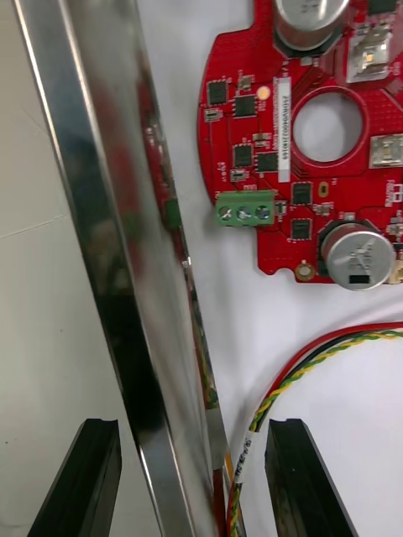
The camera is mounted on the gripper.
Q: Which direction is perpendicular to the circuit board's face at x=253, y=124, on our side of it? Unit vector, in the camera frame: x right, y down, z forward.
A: [-0.21, 0.29, -0.93]
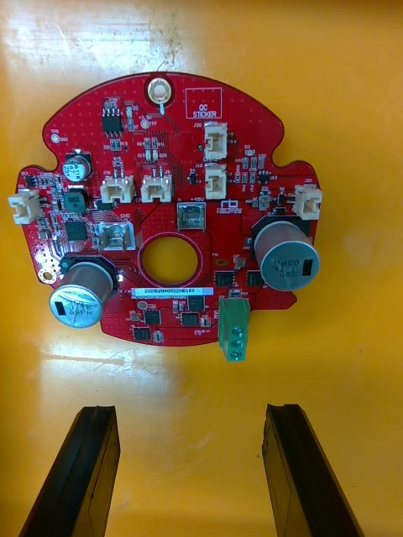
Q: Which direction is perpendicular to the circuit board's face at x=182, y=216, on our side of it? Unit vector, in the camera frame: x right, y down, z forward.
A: [0.03, 0.51, -0.86]
